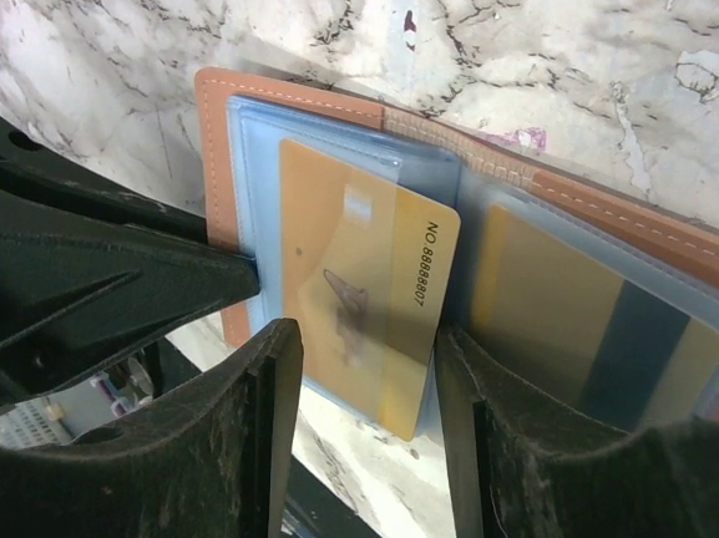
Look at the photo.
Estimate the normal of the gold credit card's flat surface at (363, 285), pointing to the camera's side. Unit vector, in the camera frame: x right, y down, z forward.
x=-0.62, y=0.44, z=-0.64
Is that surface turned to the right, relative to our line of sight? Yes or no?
no
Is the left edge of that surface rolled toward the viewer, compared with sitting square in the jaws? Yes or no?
no
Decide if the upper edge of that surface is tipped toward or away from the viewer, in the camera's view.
toward
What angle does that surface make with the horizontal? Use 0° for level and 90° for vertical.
5 degrees
